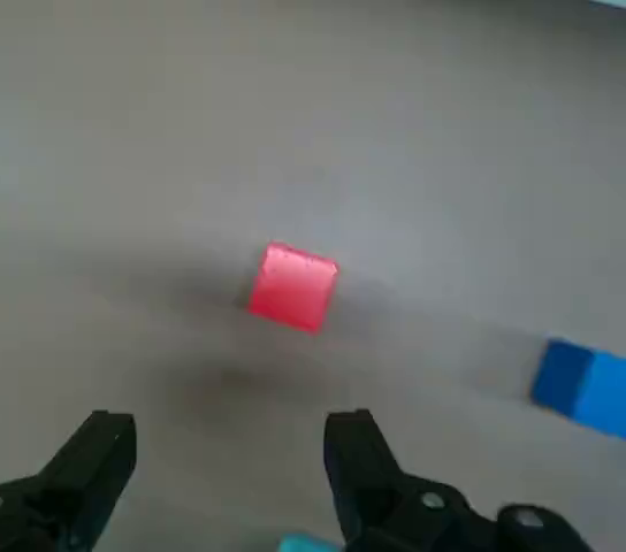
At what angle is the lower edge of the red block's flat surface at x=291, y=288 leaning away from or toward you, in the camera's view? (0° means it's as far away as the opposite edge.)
Away by 4 degrees.
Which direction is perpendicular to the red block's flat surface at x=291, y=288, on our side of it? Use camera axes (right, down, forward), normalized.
(0.04, 0.04, -1.00)
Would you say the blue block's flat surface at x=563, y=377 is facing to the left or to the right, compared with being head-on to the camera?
Left.
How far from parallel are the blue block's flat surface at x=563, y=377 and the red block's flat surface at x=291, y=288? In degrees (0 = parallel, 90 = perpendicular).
90 degrees.
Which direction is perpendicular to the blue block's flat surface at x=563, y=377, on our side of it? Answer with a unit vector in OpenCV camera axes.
(-0.95, -0.30, -0.05)
